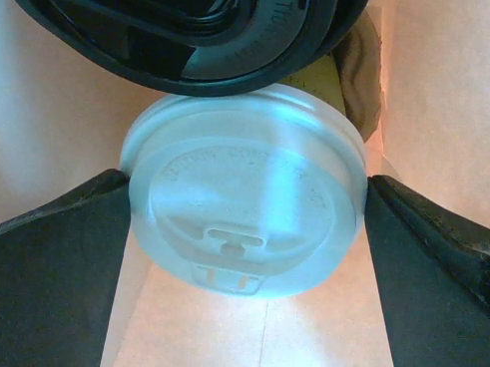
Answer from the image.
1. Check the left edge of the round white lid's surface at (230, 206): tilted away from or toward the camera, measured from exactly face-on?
Away from the camera.
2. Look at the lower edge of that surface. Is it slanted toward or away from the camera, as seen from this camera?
Away from the camera.
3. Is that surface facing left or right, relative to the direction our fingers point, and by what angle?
5° left.
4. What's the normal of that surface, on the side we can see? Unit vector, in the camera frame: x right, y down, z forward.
(-0.09, 0.55, -0.83)
